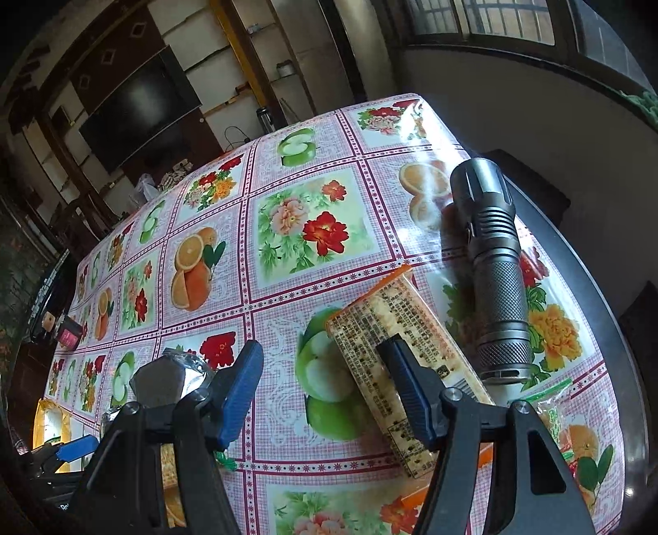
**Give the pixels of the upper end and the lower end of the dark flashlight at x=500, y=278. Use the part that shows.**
x=471, y=158 and x=501, y=401

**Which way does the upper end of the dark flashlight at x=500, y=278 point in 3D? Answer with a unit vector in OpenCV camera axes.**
[0.16, -0.88, 0.44]

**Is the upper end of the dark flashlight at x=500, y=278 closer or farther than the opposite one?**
Farther

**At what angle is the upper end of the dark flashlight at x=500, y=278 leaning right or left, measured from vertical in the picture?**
Left by 7 degrees

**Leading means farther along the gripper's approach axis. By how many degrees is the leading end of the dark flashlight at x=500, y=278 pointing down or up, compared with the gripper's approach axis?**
Up by 51 degrees

